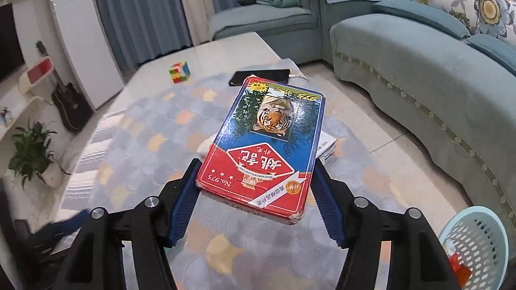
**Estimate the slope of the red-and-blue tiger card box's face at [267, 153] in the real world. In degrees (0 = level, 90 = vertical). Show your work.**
Normal (right, down, forward): x=-0.02, y=-0.48, z=-0.88
Up: x=-0.17, y=-0.69, z=-0.70
Result: 18 deg.

